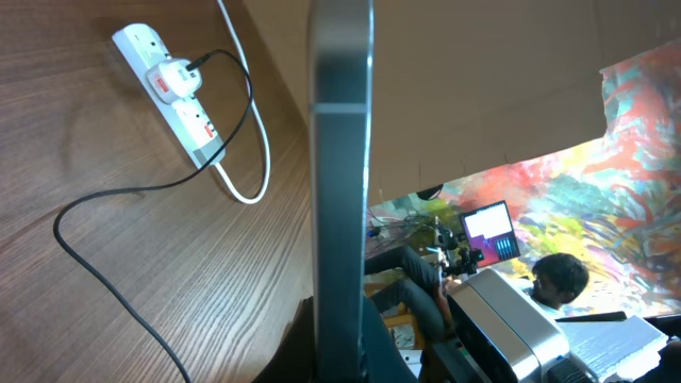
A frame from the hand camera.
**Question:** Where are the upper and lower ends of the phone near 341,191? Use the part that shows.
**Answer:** 346,0 and 337,382

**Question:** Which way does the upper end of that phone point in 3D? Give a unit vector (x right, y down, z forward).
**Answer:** (0.02, -0.94, -0.33)

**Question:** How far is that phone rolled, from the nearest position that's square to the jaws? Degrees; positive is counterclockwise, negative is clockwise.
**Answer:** -1

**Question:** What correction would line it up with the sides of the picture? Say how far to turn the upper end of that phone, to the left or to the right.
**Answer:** Turn it to the left by 1 degree

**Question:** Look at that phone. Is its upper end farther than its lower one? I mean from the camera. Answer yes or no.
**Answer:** No

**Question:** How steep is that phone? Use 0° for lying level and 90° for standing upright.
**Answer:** 23 degrees

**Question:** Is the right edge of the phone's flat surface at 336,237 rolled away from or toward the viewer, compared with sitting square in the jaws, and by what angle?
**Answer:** Away from the viewer by 3 degrees

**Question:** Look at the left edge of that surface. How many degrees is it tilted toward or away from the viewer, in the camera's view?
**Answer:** Toward the viewer by 2 degrees

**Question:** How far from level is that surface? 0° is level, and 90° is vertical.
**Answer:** 72 degrees

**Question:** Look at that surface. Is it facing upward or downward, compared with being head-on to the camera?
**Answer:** Downward

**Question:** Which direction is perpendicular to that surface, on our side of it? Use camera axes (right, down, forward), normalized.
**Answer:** (0.04, 0.32, -0.95)

